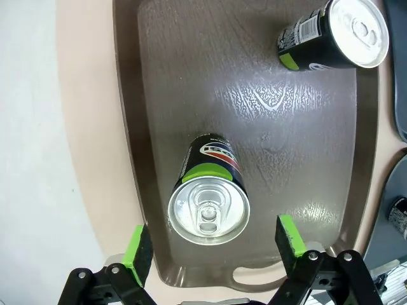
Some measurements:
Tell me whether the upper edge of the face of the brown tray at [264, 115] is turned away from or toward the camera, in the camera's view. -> toward
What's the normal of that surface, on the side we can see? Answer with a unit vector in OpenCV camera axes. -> (0.00, 0.29, -0.96)
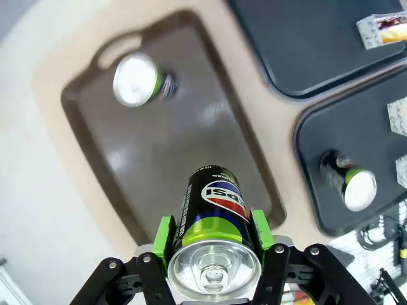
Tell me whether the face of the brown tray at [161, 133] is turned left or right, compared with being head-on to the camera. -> left
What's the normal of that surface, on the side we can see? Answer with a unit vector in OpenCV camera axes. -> (-0.11, 0.26, -0.96)
